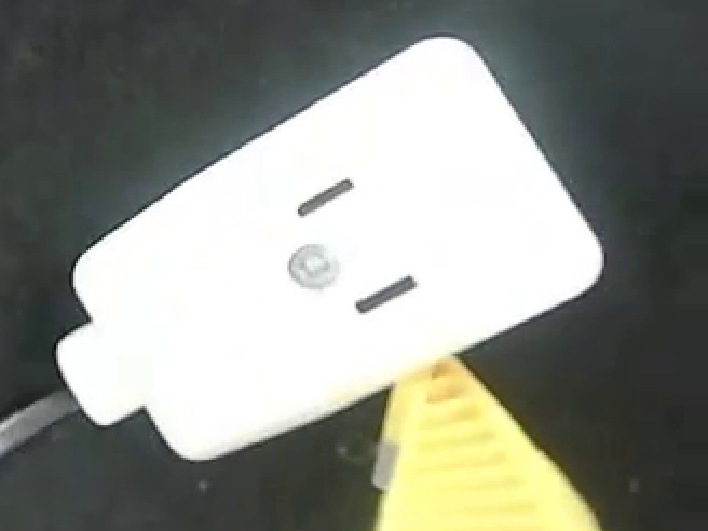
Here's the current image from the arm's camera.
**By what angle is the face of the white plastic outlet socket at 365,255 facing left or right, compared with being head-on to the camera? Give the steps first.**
Normal (right, down, forward): [0.04, 0.13, -0.99]
Result: Right by 3°

